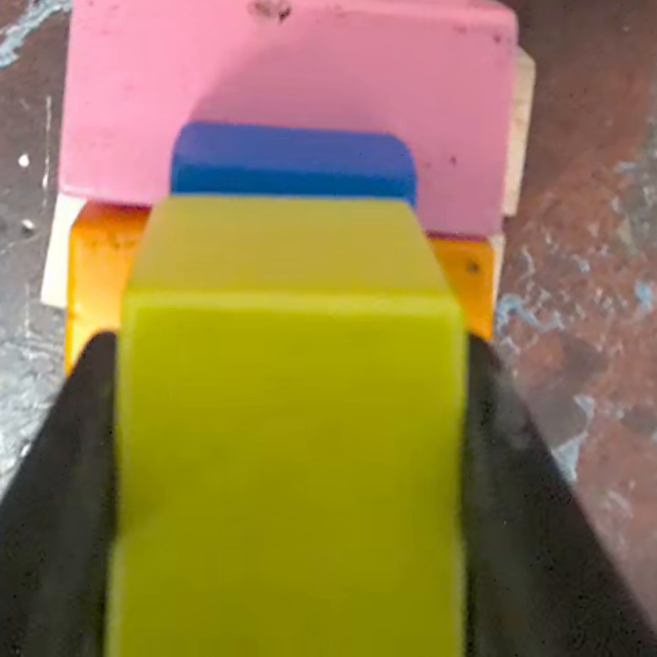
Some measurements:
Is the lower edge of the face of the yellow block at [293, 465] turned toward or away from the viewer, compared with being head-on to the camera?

away from the viewer

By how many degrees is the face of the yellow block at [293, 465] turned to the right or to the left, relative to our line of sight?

to the right by 3°

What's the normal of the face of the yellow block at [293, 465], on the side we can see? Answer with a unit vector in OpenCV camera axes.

x=0.08, y=0.37, z=-0.92

